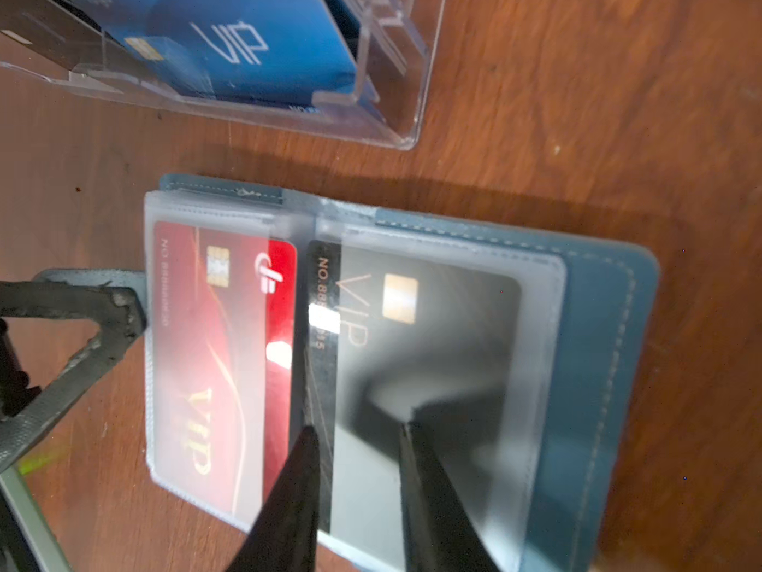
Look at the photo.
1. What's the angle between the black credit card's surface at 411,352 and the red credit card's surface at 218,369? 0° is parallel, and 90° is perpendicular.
2°.
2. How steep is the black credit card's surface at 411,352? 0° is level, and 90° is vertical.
6°.
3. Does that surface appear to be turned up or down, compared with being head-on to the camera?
Down.
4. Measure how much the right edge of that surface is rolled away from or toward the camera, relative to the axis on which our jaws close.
26° toward the camera.
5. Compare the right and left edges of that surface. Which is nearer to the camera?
The right edge.
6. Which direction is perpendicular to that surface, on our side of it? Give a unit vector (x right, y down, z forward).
x=-0.38, y=0.23, z=-0.90
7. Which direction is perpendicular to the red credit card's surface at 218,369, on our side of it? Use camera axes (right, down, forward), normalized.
x=-0.35, y=0.22, z=-0.91
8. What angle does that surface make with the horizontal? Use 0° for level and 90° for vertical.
7°.
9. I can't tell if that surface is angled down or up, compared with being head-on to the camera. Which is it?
Down.
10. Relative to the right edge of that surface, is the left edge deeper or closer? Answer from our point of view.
Deeper.
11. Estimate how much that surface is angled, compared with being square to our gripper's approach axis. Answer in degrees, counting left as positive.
26
